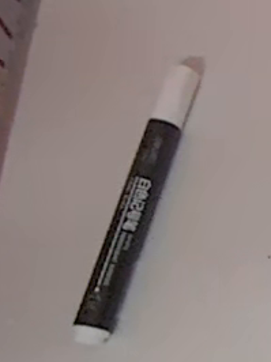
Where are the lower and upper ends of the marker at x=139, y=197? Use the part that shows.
x=85, y=344 and x=190, y=58

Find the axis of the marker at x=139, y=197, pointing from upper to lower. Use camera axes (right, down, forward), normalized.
(-0.30, 0.91, -0.28)

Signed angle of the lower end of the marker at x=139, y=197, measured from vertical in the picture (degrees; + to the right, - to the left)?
-20

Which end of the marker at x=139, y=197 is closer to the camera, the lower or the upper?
The lower end.

